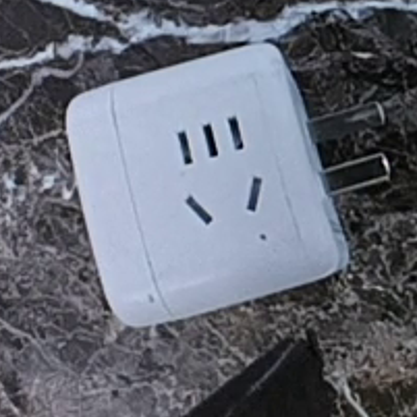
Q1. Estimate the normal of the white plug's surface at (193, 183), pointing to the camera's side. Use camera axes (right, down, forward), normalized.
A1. (-0.23, -0.05, -0.97)

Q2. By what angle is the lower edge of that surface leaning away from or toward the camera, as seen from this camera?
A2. toward by 5 deg

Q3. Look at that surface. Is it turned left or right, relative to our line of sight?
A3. left

